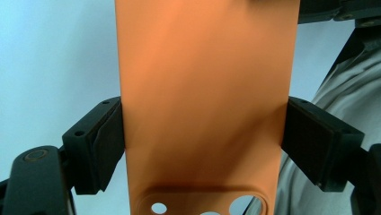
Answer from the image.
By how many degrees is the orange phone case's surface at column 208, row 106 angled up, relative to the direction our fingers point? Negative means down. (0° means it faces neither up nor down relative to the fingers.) 4
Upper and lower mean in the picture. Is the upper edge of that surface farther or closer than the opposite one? Closer
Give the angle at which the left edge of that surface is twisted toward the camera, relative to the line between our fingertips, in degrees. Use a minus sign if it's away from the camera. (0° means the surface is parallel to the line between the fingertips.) 1
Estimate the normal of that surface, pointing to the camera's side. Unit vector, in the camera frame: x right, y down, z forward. (0.02, 0.23, -0.97)
